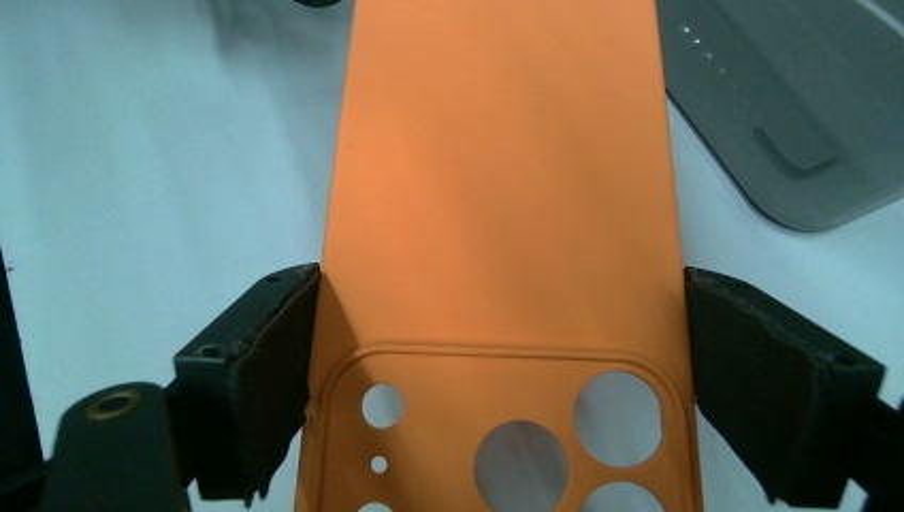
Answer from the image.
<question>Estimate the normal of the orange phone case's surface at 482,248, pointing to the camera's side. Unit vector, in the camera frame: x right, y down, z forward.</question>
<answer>[-0.01, -0.27, -0.96]</answer>
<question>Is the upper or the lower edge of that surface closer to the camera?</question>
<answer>the lower edge</answer>
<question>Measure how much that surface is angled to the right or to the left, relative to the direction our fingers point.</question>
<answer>to the left by 2°</answer>
